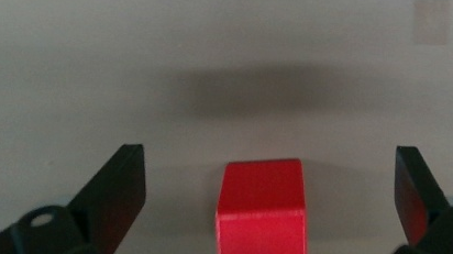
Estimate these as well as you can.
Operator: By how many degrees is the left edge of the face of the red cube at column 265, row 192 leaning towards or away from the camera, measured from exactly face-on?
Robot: 5 degrees away.
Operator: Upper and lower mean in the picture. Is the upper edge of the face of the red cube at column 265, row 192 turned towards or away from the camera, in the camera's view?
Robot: Away.
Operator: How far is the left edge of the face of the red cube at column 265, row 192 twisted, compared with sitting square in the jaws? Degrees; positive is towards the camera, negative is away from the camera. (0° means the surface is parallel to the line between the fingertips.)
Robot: 0
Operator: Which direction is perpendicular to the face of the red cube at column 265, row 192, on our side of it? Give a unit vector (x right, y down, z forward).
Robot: (-0.08, -0.87, -0.48)
